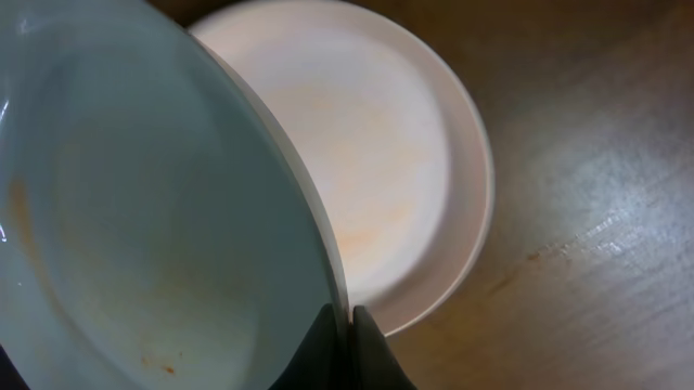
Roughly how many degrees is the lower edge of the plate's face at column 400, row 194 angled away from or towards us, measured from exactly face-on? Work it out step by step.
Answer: Normal (right, down, forward): [0.01, 0.31, -0.95]
Result: 18° away
